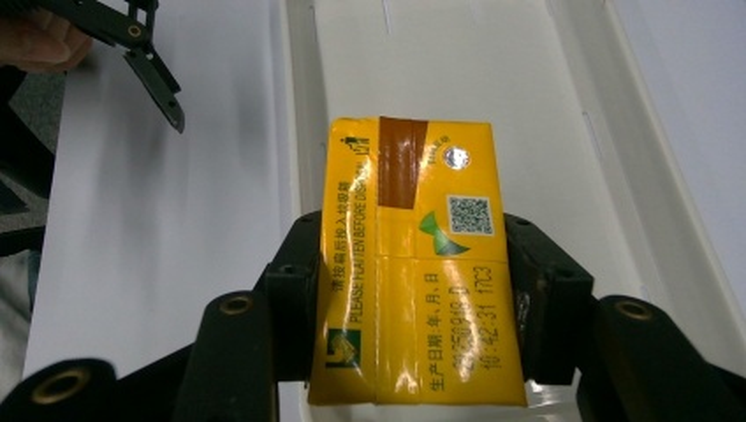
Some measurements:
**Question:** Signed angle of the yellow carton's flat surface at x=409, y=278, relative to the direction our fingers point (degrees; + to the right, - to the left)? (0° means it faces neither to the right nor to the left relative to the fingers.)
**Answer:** 2

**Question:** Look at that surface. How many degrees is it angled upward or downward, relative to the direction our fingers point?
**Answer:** 39 degrees up

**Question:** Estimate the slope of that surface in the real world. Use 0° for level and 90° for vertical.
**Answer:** 5 degrees

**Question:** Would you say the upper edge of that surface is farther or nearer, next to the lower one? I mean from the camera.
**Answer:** Farther

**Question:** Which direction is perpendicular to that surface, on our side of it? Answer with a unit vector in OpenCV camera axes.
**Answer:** [0.03, -0.36, -0.93]

